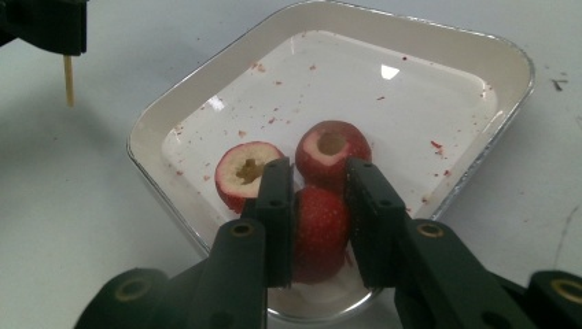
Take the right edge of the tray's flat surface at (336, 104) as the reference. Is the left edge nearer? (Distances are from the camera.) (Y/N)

N

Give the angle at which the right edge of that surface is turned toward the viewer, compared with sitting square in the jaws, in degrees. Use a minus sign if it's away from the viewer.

15

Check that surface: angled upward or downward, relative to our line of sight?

upward

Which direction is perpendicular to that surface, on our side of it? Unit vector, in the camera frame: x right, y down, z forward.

x=-0.24, y=-0.58, z=-0.78

